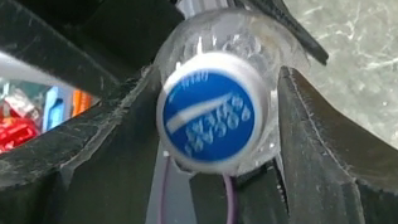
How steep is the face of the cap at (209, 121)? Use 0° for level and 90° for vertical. 56°
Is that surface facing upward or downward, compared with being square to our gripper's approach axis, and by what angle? 41° upward
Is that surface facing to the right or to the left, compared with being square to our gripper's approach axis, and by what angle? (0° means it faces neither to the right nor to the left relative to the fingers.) 1° to the left
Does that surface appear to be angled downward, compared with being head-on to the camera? yes
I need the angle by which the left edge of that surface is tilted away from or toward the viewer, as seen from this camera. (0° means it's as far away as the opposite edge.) 5° away from the viewer
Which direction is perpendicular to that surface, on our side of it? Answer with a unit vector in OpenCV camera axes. [-0.10, 0.34, -0.94]
